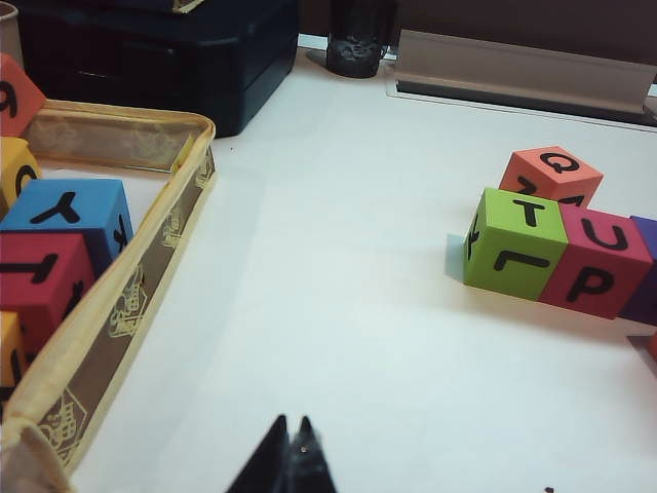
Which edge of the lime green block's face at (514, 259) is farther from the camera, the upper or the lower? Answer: The lower edge.
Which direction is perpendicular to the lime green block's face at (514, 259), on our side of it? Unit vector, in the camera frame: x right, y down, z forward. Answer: x=-0.22, y=0.57, z=-0.79
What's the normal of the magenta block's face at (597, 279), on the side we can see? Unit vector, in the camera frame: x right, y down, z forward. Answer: x=-0.21, y=0.57, z=-0.79
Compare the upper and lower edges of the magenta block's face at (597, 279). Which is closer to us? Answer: The upper edge.
